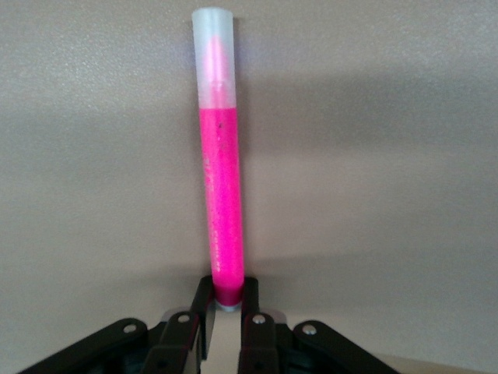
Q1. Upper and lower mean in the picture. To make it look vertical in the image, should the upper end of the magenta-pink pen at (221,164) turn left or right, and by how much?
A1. turn it 3° right

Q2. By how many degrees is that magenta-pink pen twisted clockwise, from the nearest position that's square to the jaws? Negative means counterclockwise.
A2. -1

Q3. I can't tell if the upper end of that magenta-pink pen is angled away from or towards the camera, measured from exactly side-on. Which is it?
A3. towards

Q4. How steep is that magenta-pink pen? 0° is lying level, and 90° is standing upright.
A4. 1°

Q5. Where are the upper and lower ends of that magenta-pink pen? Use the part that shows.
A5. (213,8) and (229,309)

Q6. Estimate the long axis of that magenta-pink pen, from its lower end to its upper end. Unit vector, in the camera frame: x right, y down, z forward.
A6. [-0.03, -0.96, -0.29]

